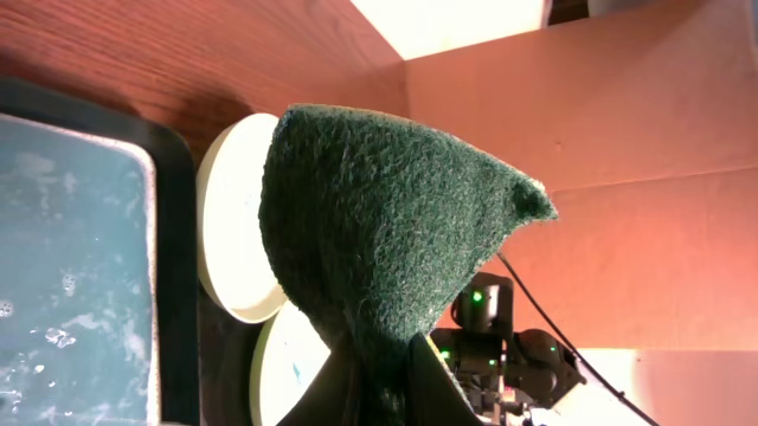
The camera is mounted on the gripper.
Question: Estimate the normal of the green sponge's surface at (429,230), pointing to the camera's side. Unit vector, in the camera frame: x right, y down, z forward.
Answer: (0.19, 0.01, -0.98)

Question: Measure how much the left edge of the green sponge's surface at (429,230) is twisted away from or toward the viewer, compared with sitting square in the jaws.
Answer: 11° toward the viewer

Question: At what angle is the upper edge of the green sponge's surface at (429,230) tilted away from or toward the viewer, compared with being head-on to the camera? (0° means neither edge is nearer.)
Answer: 3° toward the viewer

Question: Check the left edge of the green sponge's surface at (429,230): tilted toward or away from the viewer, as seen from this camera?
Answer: Toward the viewer

